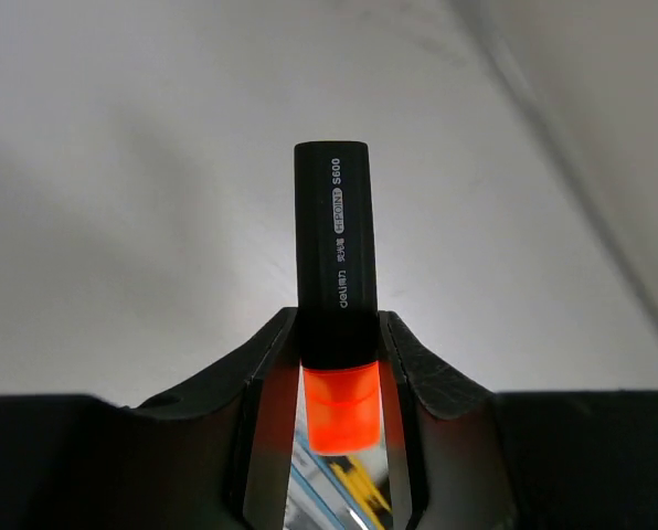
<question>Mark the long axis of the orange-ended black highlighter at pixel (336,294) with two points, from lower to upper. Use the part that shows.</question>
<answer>(347,453) and (326,141)</answer>
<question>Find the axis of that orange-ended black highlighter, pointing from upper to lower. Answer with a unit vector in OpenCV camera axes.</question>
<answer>[0.07, 0.99, 0.11]</answer>
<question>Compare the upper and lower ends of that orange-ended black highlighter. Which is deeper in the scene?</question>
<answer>lower</answer>
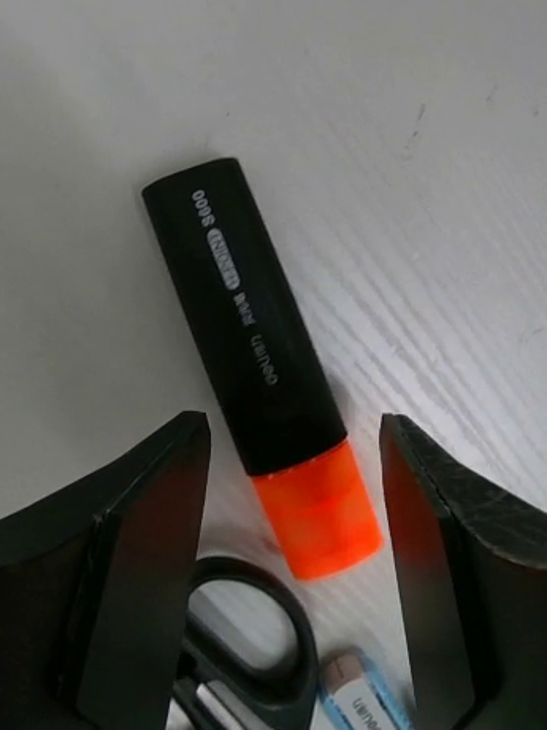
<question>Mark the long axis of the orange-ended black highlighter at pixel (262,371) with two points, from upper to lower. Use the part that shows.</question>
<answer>(184,170) and (339,571)</answer>
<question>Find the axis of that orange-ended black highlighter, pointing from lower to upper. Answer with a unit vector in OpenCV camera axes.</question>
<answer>[-0.35, -0.92, -0.16]</answer>
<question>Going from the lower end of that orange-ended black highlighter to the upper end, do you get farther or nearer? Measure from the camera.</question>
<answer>nearer</answer>
